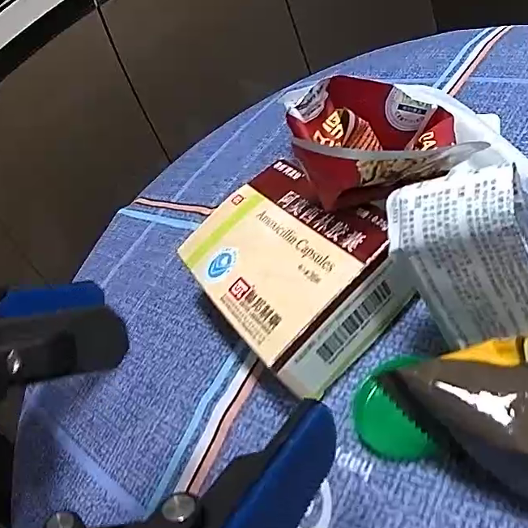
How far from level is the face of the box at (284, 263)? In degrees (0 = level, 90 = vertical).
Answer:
5 degrees
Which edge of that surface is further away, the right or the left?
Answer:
the left edge
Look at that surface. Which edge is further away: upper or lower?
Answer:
the upper edge
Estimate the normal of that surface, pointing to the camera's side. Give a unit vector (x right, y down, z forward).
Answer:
x=-0.53, y=-0.61, z=-0.59
